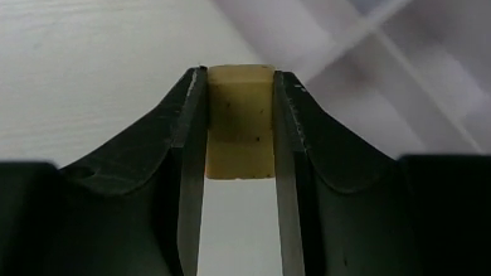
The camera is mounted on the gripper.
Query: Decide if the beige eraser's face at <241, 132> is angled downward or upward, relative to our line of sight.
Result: Down.
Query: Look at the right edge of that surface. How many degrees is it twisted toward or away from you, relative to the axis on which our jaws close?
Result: Away by 4 deg.
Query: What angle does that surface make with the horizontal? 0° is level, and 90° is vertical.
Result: 14 deg.
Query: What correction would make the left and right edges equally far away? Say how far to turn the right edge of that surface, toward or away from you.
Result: Turn it toward me by 3 deg.
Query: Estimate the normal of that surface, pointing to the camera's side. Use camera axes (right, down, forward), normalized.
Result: [0.06, 0.35, -0.93]
